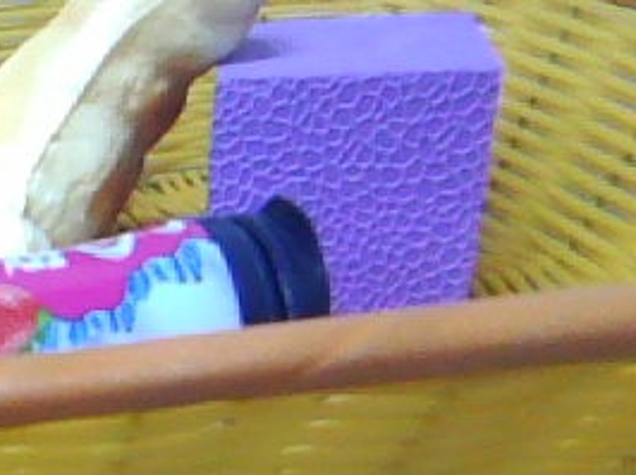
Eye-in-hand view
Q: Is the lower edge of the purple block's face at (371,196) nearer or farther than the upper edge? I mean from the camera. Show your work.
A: Normal (right, down, forward): x=0.00, y=0.32, z=-0.95
Result: Farther
